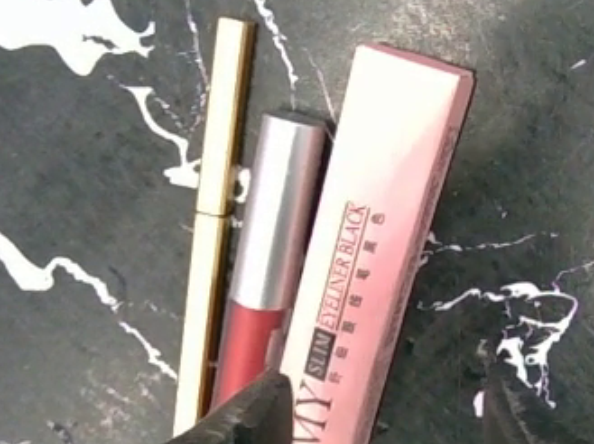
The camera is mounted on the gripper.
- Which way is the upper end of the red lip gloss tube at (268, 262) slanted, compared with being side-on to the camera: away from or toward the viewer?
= Toward the viewer
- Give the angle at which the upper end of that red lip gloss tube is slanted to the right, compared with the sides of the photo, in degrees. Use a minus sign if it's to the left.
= 12
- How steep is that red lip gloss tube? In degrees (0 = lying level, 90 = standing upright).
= 0°
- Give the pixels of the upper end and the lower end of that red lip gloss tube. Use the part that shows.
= (300, 115) and (236, 409)
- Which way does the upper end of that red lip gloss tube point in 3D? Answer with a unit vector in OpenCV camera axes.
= [0.22, -0.94, -0.27]
